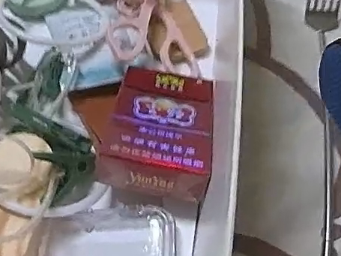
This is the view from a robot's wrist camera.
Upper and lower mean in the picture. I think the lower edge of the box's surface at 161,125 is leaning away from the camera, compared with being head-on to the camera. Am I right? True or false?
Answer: false
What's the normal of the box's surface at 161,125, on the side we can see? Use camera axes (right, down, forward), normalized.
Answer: [0.18, -0.75, -0.63]
